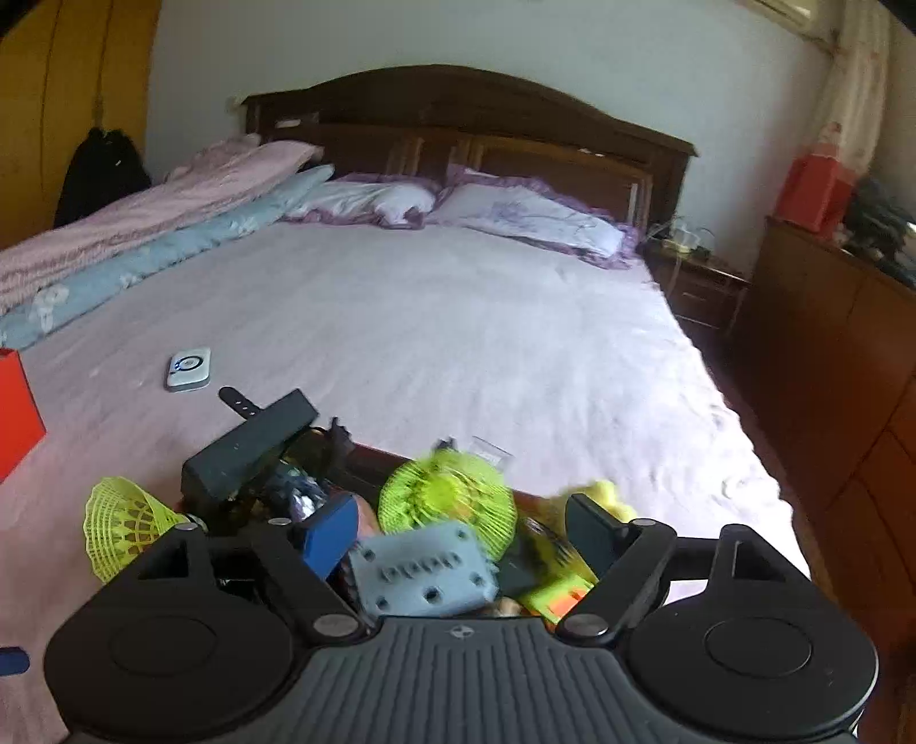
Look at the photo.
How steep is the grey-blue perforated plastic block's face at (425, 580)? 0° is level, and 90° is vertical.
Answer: 16°
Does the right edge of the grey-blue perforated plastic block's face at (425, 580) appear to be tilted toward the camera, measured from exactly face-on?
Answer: No
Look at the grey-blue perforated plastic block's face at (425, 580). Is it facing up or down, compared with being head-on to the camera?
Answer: Up
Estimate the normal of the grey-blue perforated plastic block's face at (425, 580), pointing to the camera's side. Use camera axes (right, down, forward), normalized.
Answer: (0.23, -0.67, -0.70)
